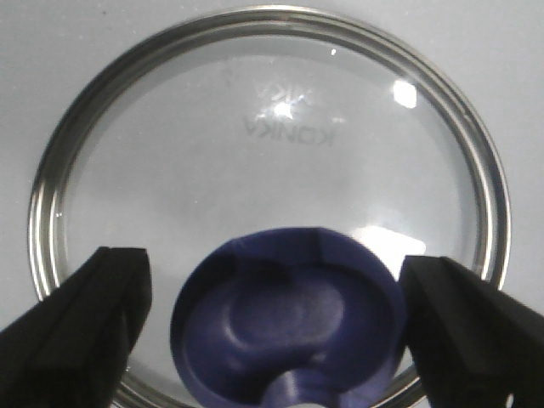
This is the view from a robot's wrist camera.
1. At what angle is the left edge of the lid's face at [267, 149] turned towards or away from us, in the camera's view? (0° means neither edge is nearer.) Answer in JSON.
{"direction": "towards", "degrees": 2}
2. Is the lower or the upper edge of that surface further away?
Lower
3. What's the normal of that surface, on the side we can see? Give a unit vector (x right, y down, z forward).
(0.05, 0.28, -0.96)
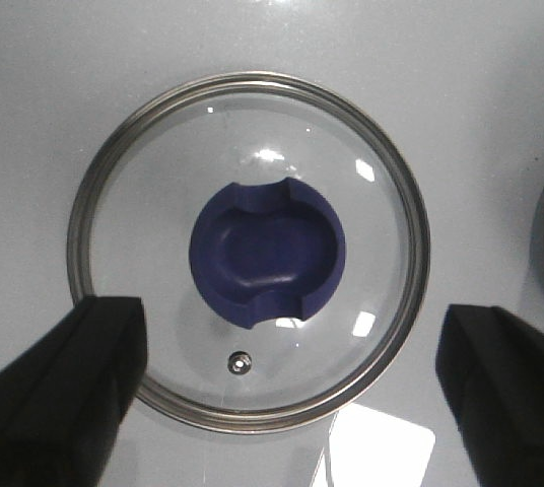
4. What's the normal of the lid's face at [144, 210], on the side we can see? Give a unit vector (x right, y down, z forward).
(0.10, -0.02, -0.99)
